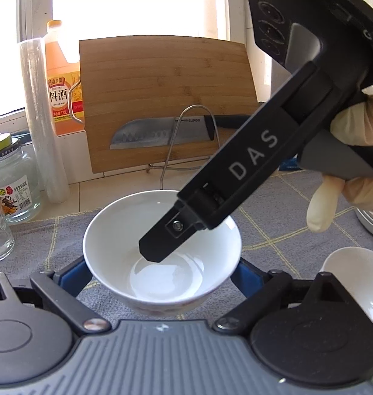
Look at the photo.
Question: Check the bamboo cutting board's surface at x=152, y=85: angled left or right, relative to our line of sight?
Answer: right

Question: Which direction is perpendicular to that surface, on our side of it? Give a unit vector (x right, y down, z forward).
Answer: [0.37, 0.13, -0.92]

